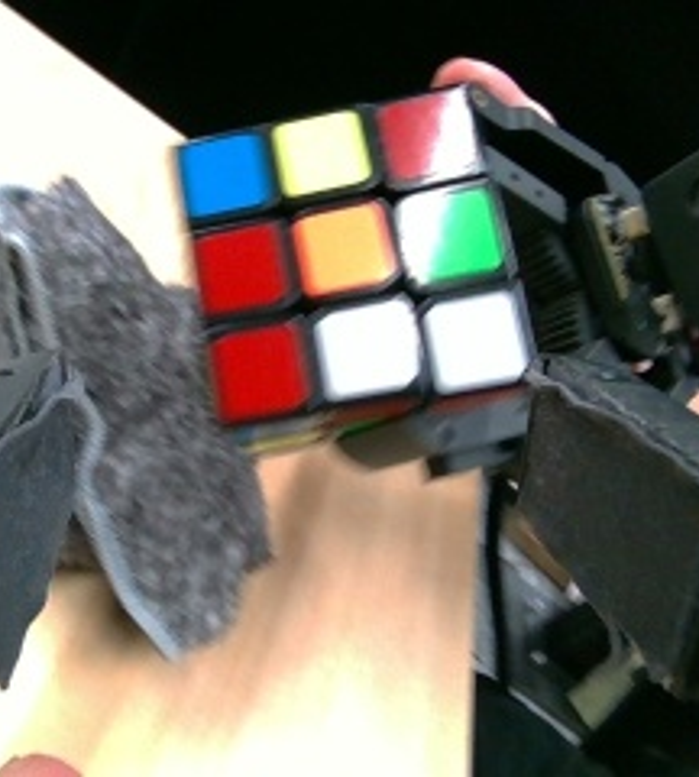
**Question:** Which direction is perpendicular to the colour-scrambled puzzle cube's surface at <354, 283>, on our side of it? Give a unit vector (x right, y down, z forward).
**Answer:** x=0.14, y=-0.16, z=-0.98

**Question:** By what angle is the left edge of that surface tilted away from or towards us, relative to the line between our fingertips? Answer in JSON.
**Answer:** {"direction": "away", "degrees": 1}

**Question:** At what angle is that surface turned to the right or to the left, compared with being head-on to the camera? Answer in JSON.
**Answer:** {"direction": "right", "degrees": 9}

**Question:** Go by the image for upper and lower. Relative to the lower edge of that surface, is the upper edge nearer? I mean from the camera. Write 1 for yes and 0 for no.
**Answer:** 0

